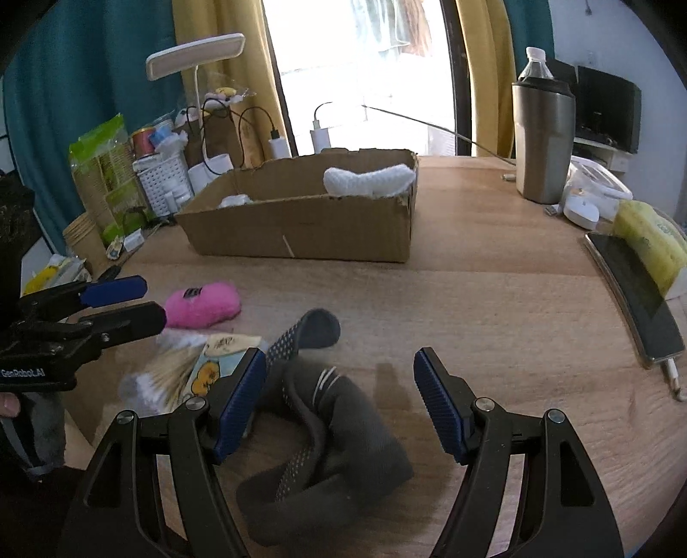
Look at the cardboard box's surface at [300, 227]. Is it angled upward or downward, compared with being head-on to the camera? down
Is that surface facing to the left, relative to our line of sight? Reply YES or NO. YES
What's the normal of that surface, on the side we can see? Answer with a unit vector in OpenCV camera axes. (-0.25, 0.77, -0.59)
